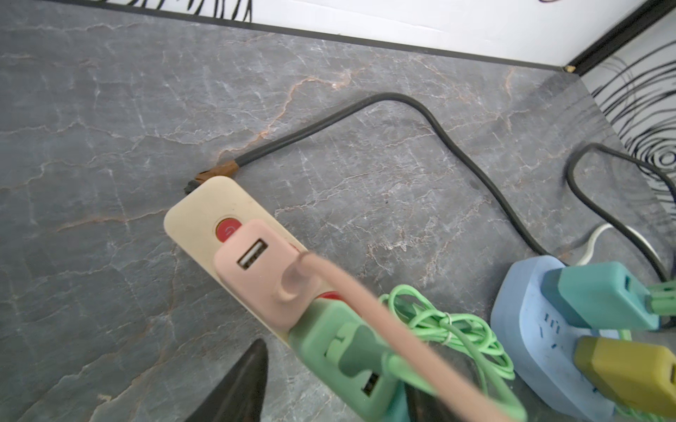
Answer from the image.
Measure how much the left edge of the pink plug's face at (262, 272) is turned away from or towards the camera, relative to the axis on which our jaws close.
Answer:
towards by 17 degrees
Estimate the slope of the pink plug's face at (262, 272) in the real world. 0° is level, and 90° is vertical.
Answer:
1 degree
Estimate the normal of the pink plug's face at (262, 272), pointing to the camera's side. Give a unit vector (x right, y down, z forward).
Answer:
[0.29, -0.34, -0.89]
